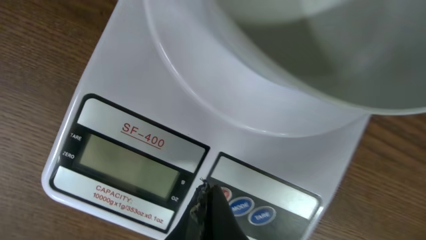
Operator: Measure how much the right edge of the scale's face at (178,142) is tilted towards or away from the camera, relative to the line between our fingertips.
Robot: away from the camera by 5 degrees
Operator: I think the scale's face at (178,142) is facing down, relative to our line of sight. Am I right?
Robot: yes
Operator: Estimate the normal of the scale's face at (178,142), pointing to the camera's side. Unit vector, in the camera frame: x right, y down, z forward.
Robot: [0.08, 0.14, -0.99]
